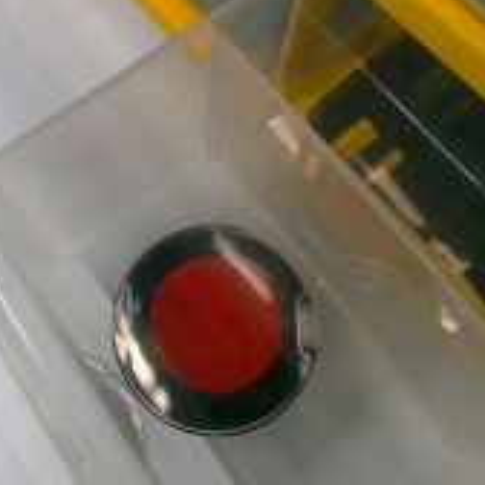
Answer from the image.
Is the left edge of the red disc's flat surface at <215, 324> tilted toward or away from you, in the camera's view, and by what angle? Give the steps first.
Normal (right, down, forward): [0.05, -0.24, -0.97]
Result: 0 deg
